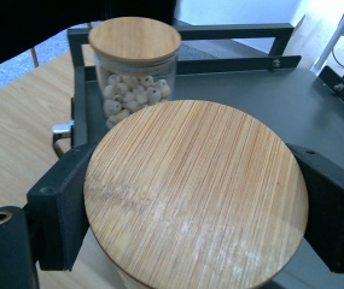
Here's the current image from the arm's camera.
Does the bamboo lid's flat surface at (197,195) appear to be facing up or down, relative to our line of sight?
Up
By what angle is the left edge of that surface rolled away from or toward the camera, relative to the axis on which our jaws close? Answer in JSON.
{"direction": "toward", "degrees": 1}
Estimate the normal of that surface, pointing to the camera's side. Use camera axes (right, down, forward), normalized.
x=0.04, y=-0.60, z=-0.80
